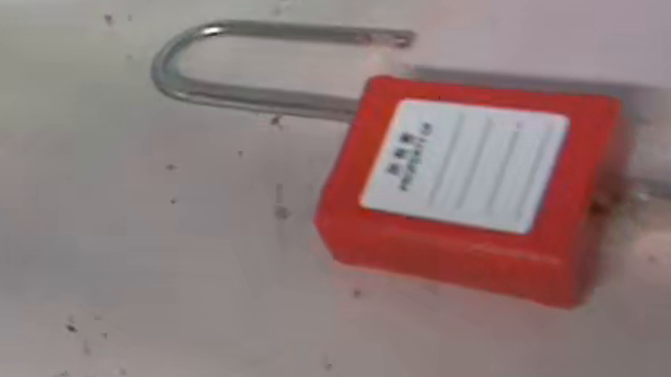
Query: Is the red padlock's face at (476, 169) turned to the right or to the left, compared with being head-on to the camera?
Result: left
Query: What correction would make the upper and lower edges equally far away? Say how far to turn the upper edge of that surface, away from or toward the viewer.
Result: turn it 30° toward the viewer
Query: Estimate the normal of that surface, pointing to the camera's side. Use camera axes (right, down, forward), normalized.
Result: x=-0.22, y=-0.48, z=-0.85
